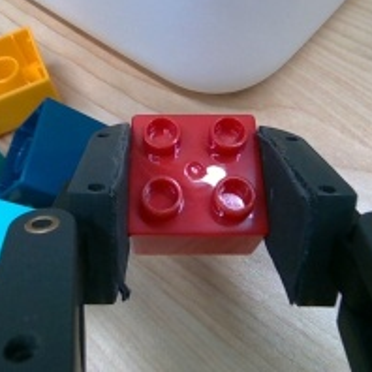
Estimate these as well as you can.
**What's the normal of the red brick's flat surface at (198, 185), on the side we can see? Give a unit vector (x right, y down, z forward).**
[0.04, -0.41, -0.91]

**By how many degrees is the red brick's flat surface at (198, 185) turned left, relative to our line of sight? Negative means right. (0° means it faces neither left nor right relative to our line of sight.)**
-4

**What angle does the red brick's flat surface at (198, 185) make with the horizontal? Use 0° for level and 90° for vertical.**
5°.

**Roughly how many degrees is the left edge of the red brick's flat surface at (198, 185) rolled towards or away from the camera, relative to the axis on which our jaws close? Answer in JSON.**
{"direction": "away", "degrees": 1}

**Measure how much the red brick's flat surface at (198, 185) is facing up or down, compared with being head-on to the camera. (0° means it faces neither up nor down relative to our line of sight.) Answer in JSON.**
{"direction": "up", "degrees": 25}

